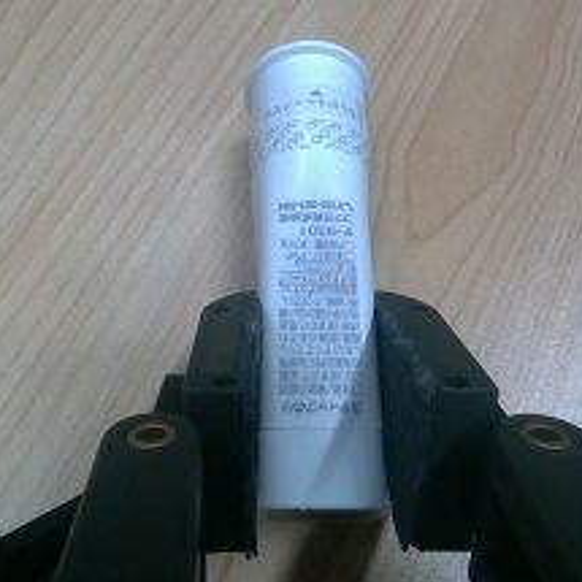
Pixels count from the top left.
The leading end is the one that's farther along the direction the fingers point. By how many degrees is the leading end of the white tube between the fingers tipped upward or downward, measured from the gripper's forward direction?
58° up
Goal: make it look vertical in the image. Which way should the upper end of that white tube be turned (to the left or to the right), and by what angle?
turn it 3° right
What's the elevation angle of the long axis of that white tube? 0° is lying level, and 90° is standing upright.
10°
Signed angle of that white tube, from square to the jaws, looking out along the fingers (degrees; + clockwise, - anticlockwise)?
-1
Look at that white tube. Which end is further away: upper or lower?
upper
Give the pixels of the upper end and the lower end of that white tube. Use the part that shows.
column 305, row 41 and column 325, row 513
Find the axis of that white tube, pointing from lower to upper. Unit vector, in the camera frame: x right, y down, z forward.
[-0.03, -0.95, 0.31]
